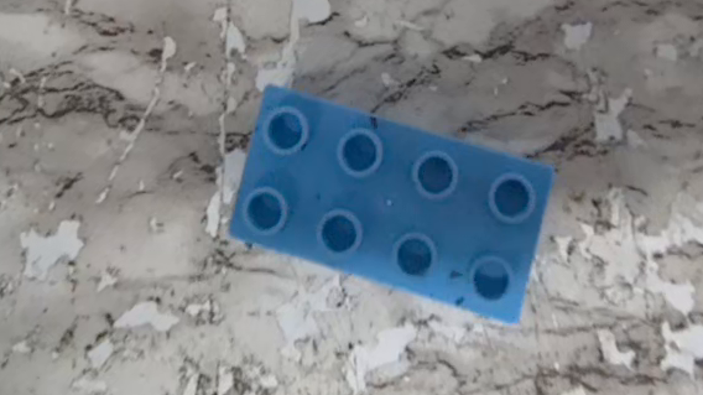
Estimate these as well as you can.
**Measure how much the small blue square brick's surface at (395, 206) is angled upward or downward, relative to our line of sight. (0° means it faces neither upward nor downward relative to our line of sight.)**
6° down

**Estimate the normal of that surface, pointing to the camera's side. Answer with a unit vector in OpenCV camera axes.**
x=-0.11, y=0.09, z=-0.99

